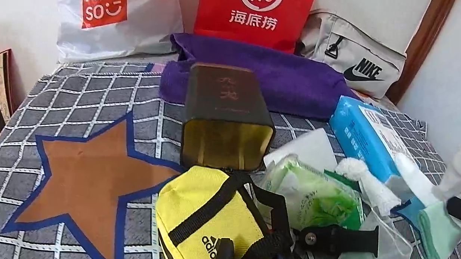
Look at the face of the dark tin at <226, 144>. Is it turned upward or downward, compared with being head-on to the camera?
downward
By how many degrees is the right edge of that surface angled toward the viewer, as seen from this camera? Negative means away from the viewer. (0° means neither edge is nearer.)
-6
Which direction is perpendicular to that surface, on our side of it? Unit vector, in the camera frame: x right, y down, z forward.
(0.09, 0.63, -0.77)
